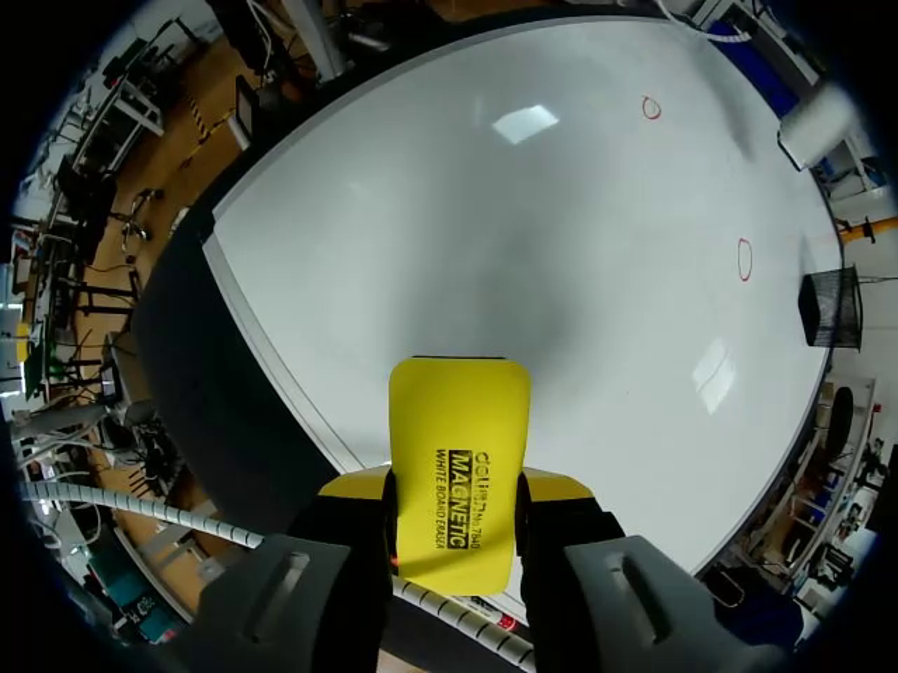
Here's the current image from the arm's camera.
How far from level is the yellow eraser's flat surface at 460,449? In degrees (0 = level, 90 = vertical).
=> 8 deg
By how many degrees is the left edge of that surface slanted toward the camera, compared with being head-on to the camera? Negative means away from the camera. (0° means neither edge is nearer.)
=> 3
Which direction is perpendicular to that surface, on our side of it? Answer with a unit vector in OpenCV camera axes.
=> (0.00, -0.14, -0.99)
